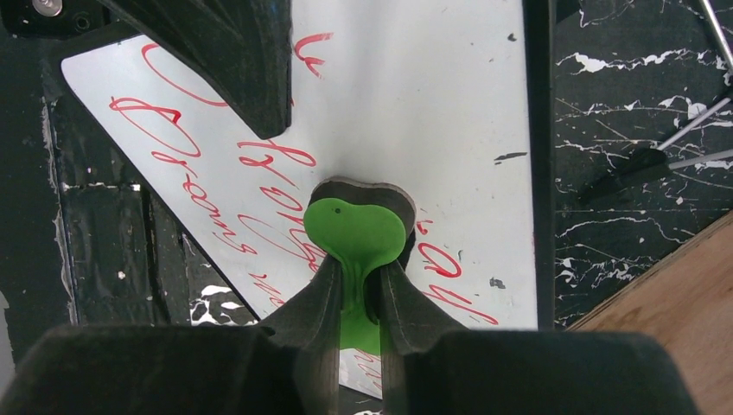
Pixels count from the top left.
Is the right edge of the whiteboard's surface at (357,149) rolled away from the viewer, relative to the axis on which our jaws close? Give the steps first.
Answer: Normal (right, down, forward): [-0.41, 0.66, -0.62]
Line between the fingertips: [1.00, -0.01, 0.01]
Result: No.
